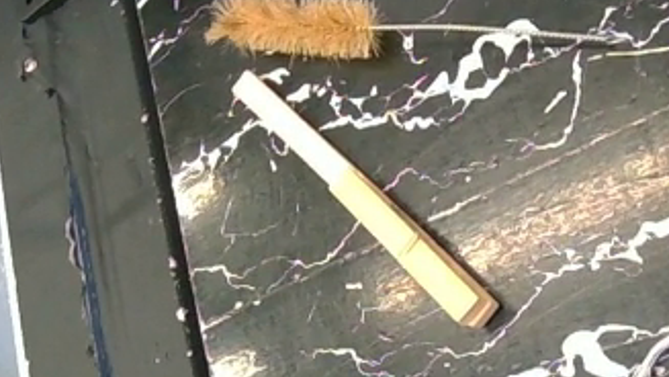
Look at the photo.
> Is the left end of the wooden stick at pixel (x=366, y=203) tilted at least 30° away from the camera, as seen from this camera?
yes
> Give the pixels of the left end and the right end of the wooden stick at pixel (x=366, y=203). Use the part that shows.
(x=239, y=78) and (x=486, y=322)
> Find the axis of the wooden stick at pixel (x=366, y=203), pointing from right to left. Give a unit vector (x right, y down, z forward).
(-0.53, -0.53, 0.66)
